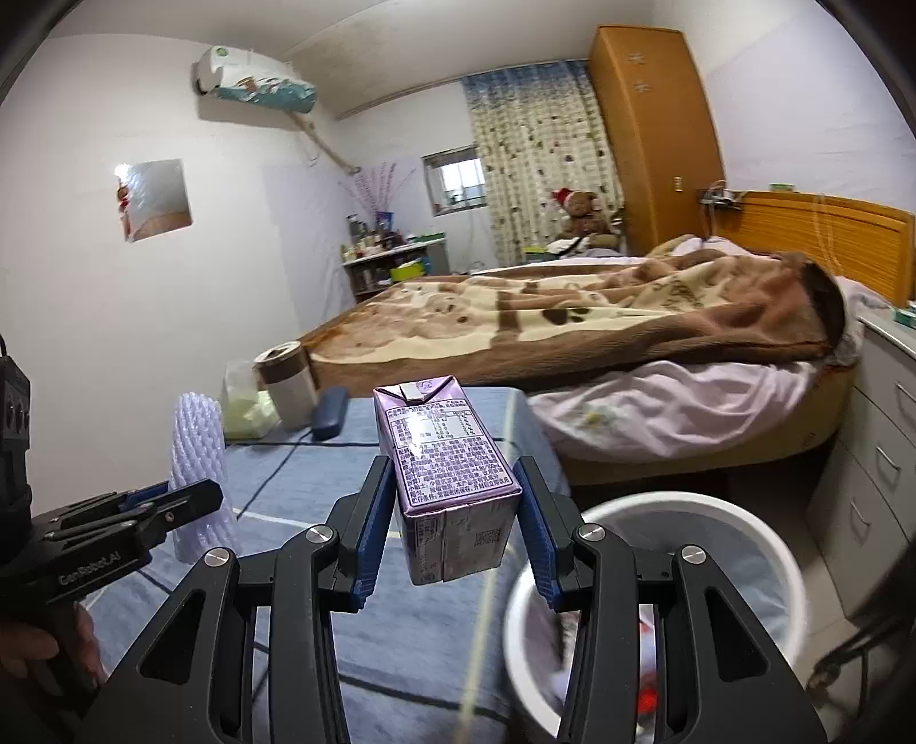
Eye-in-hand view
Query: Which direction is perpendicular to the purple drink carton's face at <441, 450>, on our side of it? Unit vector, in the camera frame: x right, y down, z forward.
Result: (0.03, -0.85, -0.53)
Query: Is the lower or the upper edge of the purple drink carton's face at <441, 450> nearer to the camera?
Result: lower
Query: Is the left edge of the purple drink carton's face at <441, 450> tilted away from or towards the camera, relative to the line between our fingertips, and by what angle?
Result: towards by 1°
